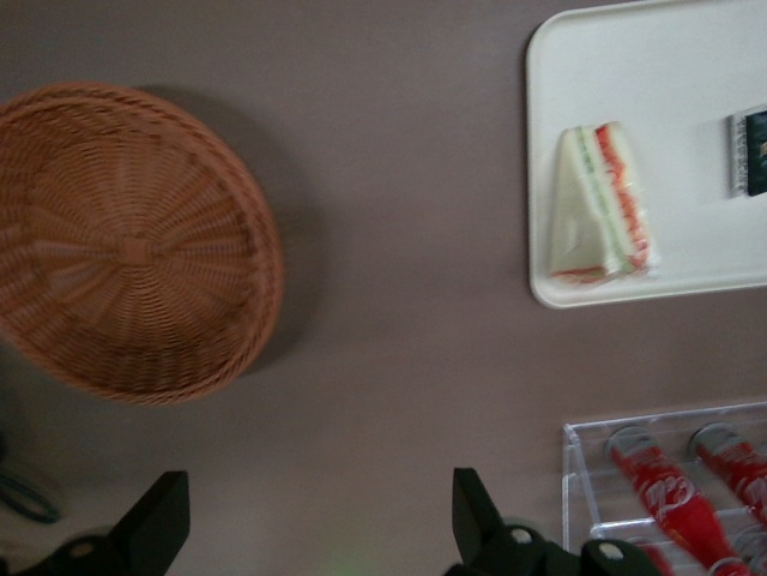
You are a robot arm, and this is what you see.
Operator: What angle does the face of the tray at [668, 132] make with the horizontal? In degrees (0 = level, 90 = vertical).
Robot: 0°
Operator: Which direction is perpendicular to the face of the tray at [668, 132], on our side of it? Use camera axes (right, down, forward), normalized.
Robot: (-0.01, 0.32, -0.95)
